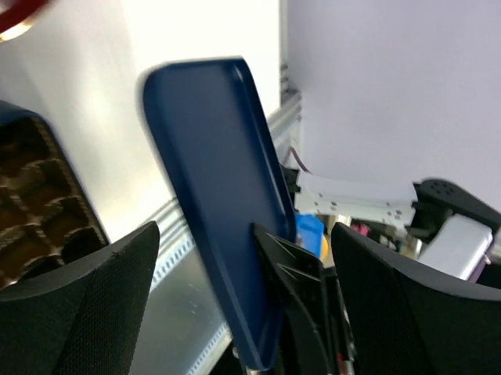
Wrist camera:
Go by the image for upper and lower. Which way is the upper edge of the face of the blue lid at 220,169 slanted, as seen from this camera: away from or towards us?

away

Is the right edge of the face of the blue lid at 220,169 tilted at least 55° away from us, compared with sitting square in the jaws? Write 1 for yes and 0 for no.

1

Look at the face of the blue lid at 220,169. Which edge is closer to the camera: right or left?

left

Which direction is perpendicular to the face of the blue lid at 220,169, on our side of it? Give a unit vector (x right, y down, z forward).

[0.93, -0.20, -0.32]

